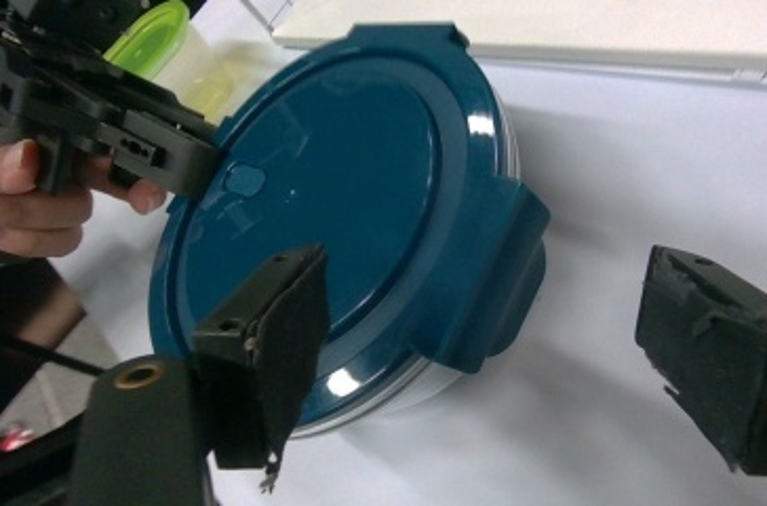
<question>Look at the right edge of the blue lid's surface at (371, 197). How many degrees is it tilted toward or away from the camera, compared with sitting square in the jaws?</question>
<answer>29 deg toward the camera</answer>
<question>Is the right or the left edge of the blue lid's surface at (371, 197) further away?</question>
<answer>The left edge</answer>
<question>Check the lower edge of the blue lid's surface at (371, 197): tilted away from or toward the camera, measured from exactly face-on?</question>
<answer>Toward the camera</answer>
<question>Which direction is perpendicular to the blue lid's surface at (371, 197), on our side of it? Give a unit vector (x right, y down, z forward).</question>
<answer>(-0.57, -0.39, -0.72)</answer>
